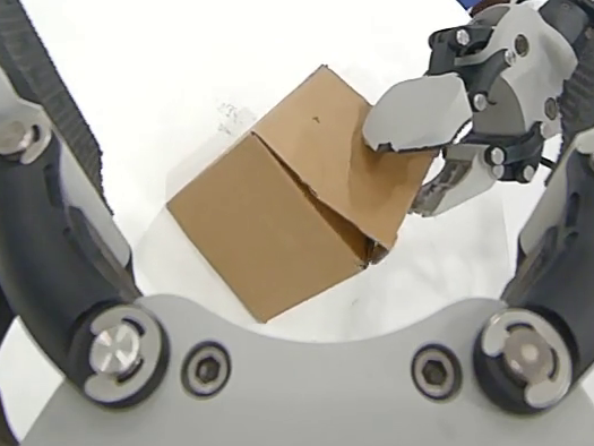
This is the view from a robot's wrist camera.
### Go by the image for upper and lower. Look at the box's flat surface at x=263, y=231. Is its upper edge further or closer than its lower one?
Closer.

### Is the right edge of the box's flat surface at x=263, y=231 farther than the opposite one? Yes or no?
No.

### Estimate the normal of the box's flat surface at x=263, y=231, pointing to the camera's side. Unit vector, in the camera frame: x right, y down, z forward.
(-0.44, 0.53, -0.72)

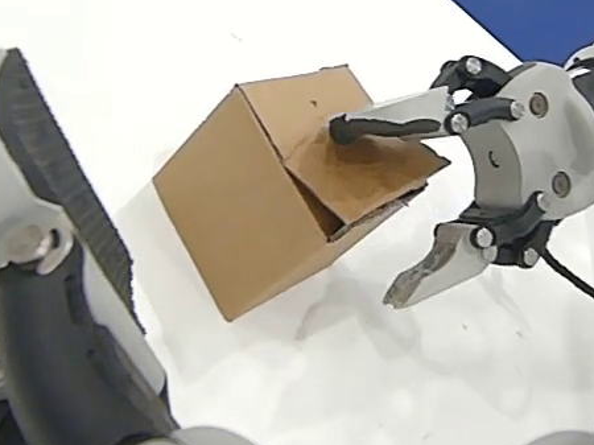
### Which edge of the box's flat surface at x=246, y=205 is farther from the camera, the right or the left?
The left edge.

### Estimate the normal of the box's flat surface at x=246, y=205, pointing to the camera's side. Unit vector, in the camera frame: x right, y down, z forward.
(-0.60, 0.28, -0.75)

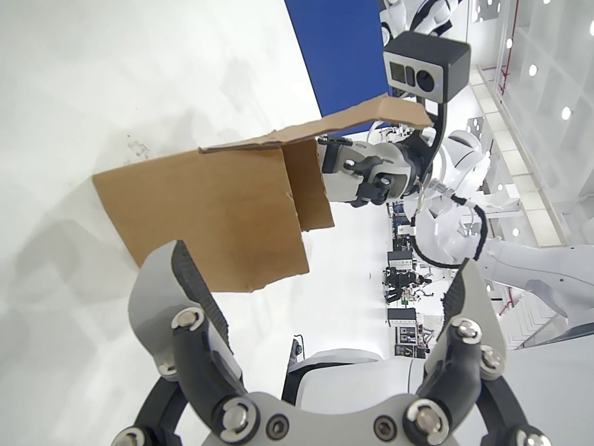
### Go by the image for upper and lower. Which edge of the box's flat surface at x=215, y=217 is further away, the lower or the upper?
The lower edge.

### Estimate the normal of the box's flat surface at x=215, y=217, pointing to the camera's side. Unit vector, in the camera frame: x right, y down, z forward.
(-0.07, 0.33, -0.94)

